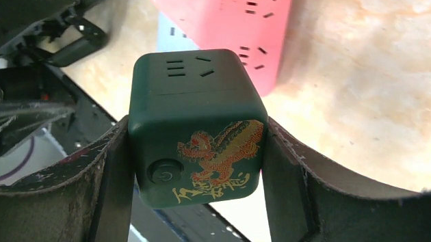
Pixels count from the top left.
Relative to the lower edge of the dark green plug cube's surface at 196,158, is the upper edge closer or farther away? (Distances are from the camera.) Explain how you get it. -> Normal (right, down, forward): (0.17, 0.59, -0.79)
Result: Closer
